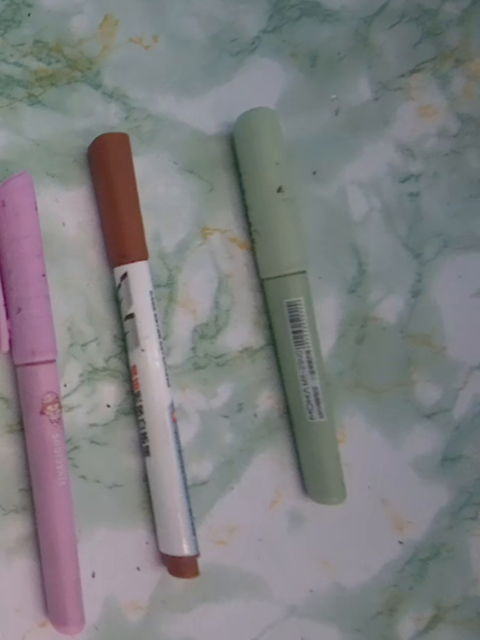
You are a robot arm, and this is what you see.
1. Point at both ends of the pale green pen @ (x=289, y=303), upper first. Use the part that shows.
(x=253, y=108) and (x=327, y=503)
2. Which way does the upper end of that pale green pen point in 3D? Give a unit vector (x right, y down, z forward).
(-0.17, -0.98, -0.07)
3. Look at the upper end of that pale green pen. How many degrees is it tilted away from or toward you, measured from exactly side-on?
3 degrees toward.
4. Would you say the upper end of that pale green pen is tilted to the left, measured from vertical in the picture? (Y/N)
Y
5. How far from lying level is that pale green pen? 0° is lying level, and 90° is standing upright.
2 degrees.
